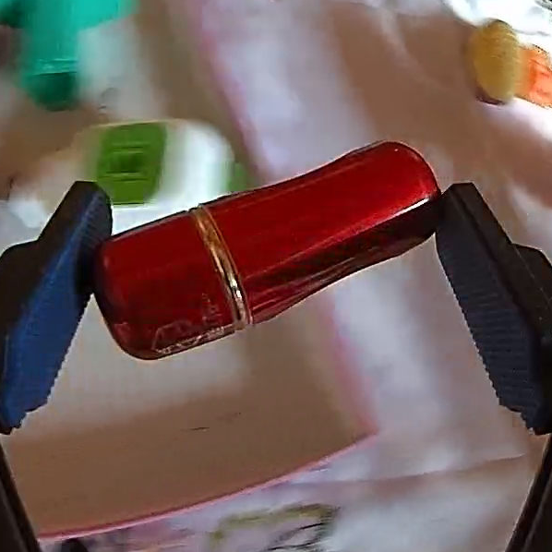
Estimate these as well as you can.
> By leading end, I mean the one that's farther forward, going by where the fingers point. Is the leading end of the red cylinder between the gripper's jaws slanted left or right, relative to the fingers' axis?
right
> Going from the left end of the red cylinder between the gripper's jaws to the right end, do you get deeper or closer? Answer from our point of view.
deeper
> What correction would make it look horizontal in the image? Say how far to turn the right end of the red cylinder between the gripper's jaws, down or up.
turn it down by 23°
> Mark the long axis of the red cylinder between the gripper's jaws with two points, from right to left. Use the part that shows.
432,174 and 102,313
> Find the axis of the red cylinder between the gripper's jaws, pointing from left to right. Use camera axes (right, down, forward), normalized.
[0.88, -0.40, 0.25]
